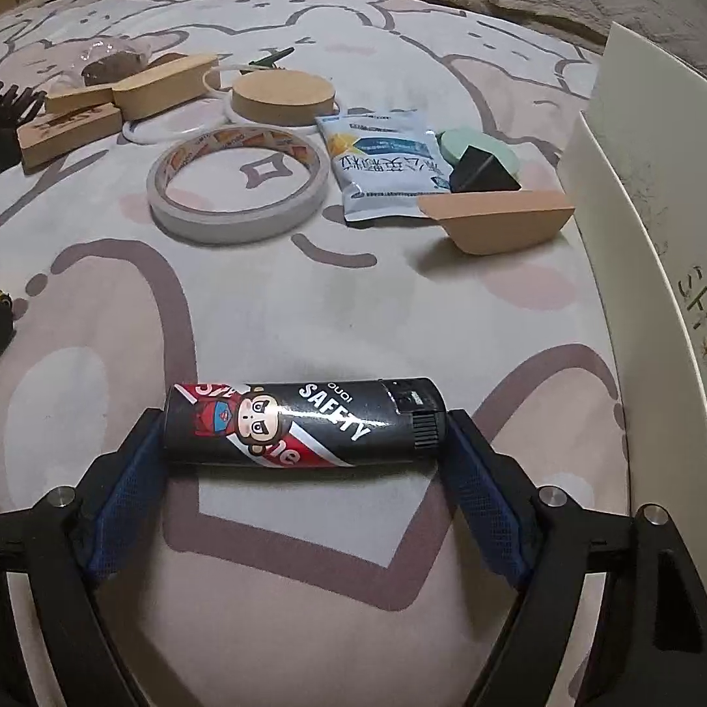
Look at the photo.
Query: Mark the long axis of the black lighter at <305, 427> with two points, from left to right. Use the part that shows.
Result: <162, 426> and <447, 417>
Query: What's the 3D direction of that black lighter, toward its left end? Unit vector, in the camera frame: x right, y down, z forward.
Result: (-0.99, 0.04, -0.15)
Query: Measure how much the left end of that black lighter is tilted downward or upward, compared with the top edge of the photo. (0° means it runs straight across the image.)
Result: 2° downward
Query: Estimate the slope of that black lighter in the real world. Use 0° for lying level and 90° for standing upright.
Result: 0°
